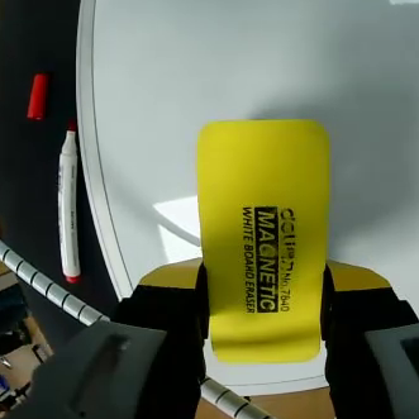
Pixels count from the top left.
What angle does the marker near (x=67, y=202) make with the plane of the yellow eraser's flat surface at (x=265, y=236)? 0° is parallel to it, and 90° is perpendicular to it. 1°
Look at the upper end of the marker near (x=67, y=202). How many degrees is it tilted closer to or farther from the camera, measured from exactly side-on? closer by 15°
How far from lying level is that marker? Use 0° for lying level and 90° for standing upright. 1°
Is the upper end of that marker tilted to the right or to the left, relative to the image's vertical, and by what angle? 0°
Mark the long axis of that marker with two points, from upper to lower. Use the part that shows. (x=72, y=121) and (x=72, y=282)
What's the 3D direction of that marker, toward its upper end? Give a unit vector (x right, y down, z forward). (0.10, -0.97, -0.22)
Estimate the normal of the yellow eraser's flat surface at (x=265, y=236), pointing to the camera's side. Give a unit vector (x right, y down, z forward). (-0.18, 0.18, -0.97)
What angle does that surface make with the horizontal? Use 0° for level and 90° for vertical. 4°
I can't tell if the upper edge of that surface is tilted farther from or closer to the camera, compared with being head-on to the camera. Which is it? closer
